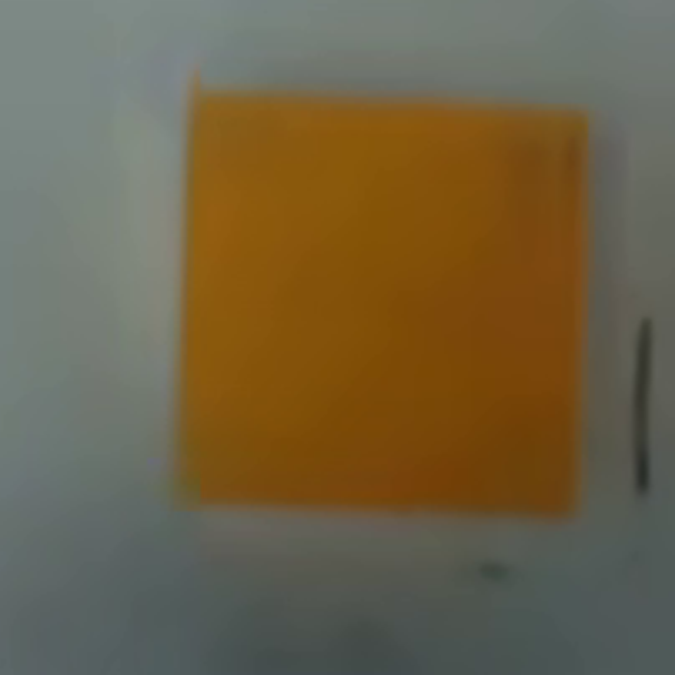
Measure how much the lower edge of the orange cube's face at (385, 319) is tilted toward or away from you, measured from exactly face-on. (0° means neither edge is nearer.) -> toward by 4 degrees
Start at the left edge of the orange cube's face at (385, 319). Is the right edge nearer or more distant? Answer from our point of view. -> more distant
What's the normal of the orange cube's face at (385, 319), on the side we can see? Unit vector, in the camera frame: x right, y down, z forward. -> (0.12, -0.06, -0.99)
